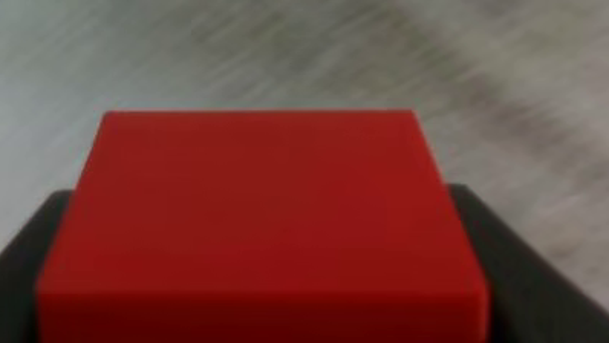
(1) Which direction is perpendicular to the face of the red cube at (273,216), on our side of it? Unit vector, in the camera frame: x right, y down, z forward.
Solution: [0.03, -0.89, -0.46]
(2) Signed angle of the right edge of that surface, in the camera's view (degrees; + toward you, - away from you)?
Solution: -2
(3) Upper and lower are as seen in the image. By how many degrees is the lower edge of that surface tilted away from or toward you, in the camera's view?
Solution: toward by 60 degrees
